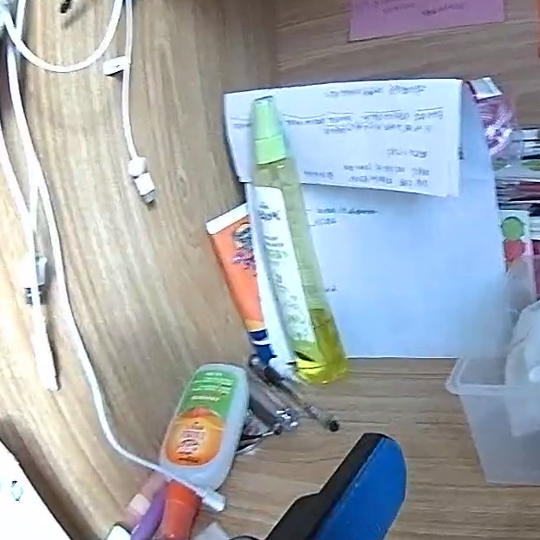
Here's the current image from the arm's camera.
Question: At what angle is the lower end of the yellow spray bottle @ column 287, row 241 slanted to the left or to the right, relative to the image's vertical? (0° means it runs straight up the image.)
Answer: right by 13°

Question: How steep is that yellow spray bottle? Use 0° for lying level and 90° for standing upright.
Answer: 87°

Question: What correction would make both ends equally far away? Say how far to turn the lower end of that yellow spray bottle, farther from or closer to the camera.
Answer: turn it closer to the camera by 14°

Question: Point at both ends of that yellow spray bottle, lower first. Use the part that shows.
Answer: column 328, row 382 and column 262, row 96

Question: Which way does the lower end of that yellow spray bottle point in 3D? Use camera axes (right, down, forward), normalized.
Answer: x=0.27, y=0.93, z=0.26

